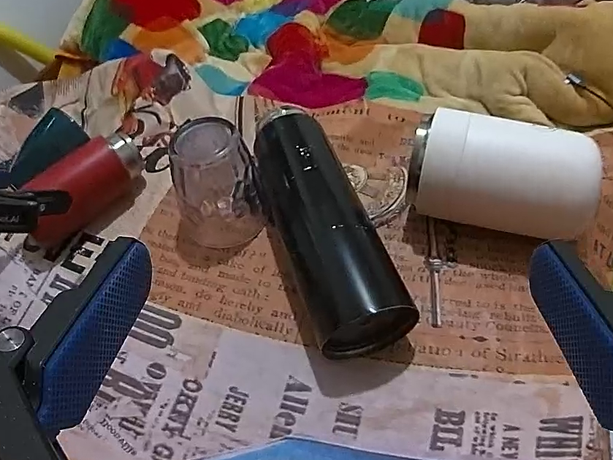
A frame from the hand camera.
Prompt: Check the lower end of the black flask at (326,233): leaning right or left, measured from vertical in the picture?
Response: right

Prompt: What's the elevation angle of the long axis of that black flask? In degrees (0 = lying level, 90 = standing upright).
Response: 1°

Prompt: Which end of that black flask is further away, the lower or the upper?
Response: upper

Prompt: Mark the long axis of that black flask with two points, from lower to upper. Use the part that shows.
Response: (374,353) and (281,111)

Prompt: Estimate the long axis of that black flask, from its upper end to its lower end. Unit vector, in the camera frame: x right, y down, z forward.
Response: x=0.26, y=0.76, z=-0.60

